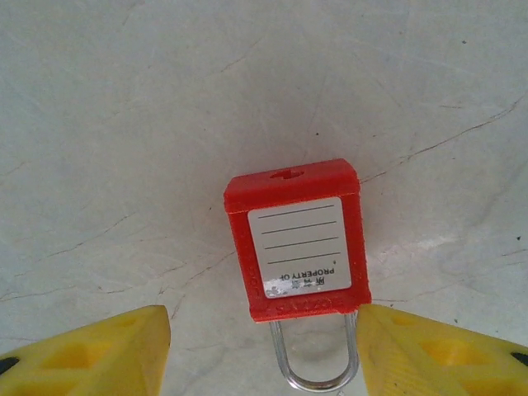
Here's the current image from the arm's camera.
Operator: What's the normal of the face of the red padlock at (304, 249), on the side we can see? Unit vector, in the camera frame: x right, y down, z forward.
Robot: [-0.05, 0.31, -0.95]
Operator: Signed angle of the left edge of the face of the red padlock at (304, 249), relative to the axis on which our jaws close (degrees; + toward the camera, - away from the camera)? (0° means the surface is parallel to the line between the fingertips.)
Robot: -4
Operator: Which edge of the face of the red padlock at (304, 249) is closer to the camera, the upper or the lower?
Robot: upper
